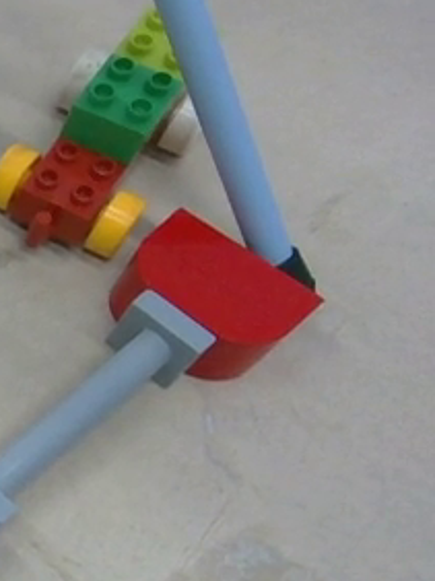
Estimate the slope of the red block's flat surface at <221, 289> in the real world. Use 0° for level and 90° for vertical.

2°

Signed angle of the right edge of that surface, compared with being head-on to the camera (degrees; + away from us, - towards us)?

24

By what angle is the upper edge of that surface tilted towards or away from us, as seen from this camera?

32° away from us

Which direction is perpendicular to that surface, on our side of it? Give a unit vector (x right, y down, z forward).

[0.35, -0.50, -0.79]

